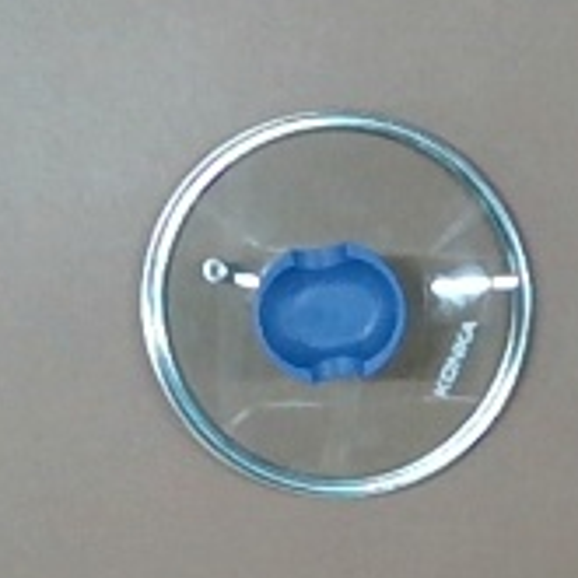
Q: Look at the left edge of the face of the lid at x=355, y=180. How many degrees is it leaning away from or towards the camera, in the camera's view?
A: Away by 4 degrees.
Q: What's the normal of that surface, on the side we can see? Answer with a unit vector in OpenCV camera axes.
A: (-0.12, 0.03, -0.99)
